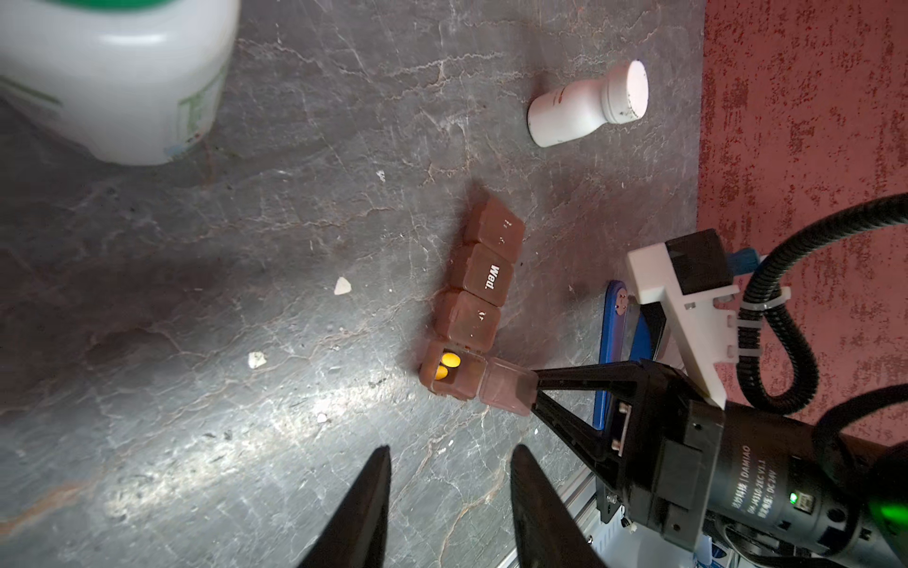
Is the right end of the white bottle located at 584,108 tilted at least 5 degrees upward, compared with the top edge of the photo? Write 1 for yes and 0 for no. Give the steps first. Ends: right 648,83; left 529,130
Result: 1
